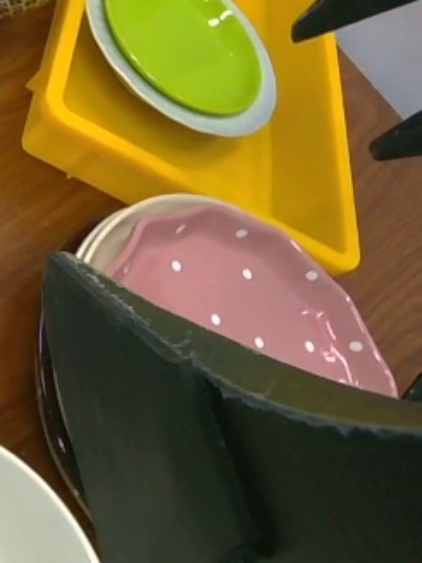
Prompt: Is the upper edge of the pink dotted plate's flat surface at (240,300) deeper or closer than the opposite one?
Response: Deeper.

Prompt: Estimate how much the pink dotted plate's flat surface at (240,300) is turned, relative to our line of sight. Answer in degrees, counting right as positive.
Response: 46

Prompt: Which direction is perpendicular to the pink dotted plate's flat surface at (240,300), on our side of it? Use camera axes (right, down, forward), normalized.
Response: x=0.67, y=-0.28, z=-0.69

